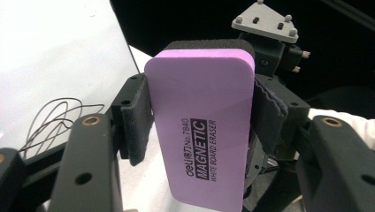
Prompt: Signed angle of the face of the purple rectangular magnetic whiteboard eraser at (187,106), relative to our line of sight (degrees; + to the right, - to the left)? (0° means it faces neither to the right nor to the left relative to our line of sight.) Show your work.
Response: Normal (right, down, forward): x=-0.28, y=0.36, z=-0.89
Result: -18

